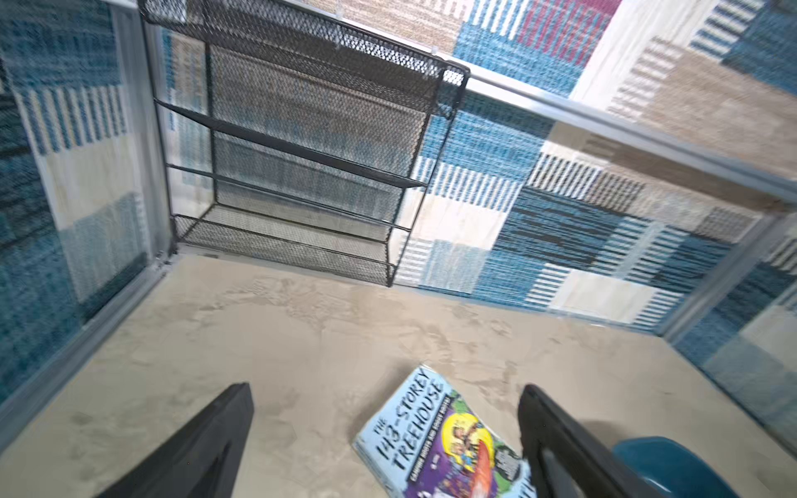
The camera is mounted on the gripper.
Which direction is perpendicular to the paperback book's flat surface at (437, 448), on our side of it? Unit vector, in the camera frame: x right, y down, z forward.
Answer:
(0.22, -0.77, -0.60)
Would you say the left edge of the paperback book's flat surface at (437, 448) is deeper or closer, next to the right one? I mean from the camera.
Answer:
Closer
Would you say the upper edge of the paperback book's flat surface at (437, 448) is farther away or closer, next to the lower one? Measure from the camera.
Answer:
Farther away
